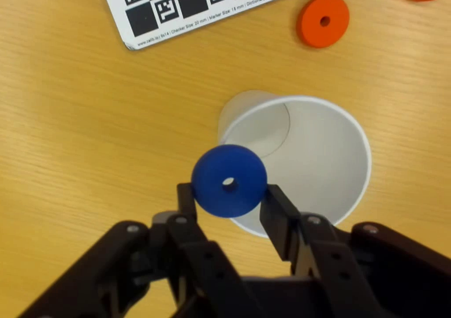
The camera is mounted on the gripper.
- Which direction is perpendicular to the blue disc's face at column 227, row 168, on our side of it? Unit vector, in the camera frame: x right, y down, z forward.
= (0.16, 0.25, -0.95)
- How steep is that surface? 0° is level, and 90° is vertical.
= 6 deg
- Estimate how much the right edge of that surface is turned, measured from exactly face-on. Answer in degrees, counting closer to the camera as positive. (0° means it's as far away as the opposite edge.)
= -10
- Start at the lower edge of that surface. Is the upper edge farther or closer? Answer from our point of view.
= closer
